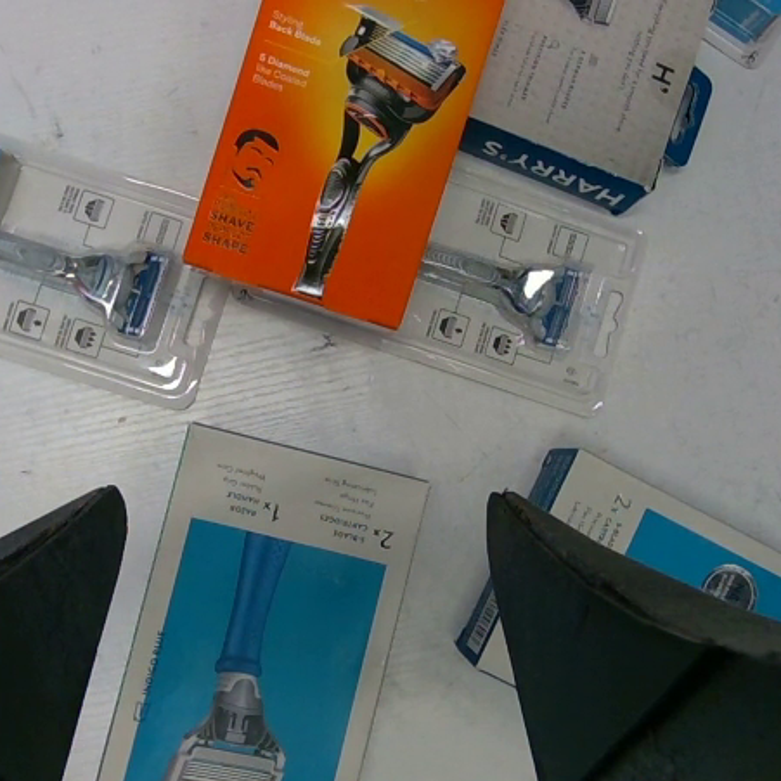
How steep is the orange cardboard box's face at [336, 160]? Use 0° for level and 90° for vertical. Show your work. Normal (right, down, forward): [0.13, 0.01, -0.99]
Up: [0.17, -0.09, -0.98]
Result: 6°
